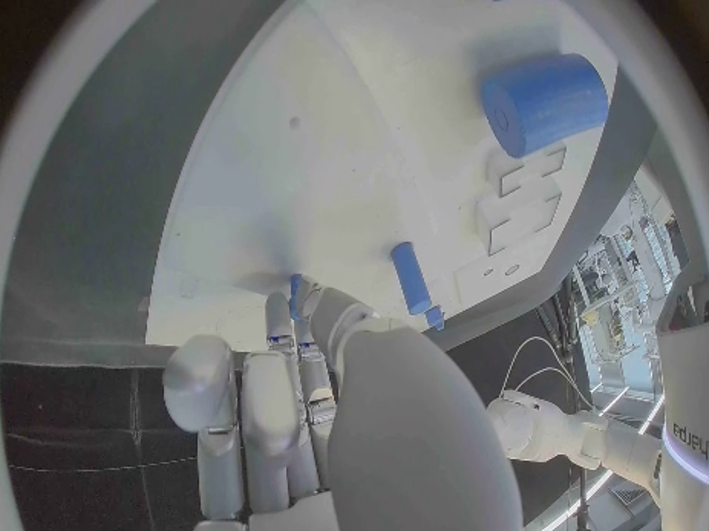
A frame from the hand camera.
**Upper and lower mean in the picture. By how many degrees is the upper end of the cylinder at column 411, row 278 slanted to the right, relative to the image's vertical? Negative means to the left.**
-19

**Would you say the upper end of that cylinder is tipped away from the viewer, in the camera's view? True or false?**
true

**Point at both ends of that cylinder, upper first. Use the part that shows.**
column 399, row 244 and column 422, row 312

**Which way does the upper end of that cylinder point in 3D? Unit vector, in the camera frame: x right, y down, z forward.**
x=-0.23, y=-0.77, z=0.60

